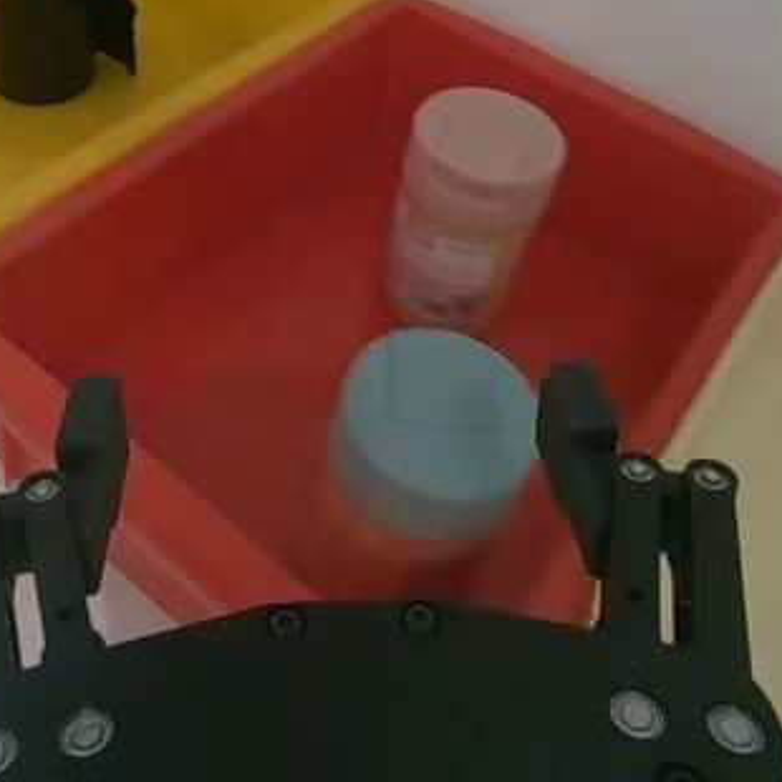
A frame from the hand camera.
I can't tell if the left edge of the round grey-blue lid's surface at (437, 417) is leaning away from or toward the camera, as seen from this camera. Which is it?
Toward.
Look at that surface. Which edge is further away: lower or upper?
Upper.
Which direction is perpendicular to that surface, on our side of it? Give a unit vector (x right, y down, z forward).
x=0.23, y=-0.55, z=-0.80
